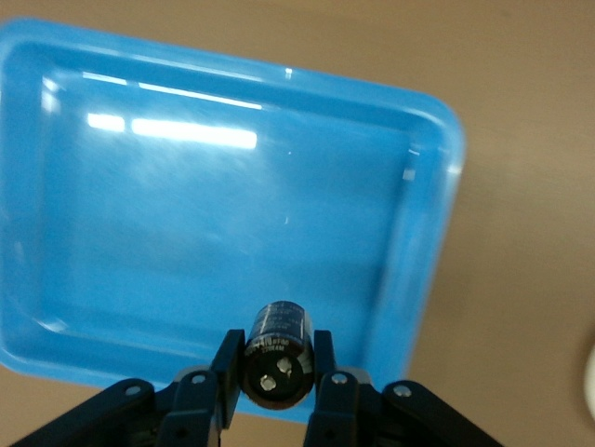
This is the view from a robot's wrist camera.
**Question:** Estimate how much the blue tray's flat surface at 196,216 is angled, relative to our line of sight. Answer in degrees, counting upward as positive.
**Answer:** -11

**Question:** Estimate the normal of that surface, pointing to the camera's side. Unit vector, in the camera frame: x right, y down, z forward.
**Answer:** [-0.01, 0.19, -0.98]

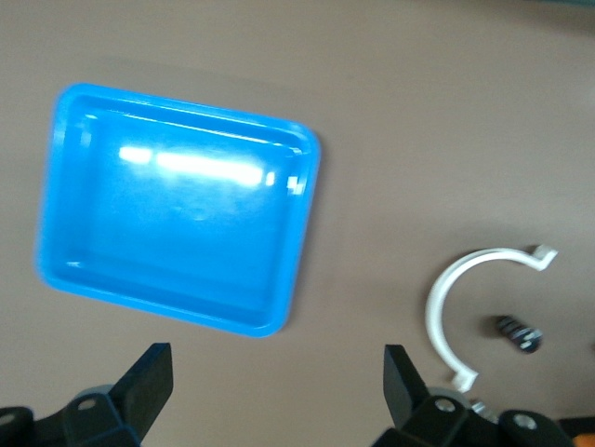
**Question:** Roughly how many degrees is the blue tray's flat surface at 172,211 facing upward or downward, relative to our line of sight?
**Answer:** Downward by 3 deg.

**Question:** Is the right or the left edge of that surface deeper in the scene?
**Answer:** The left edge.

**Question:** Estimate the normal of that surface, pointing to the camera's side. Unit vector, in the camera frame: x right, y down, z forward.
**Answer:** [-0.08, 0.08, -0.99]

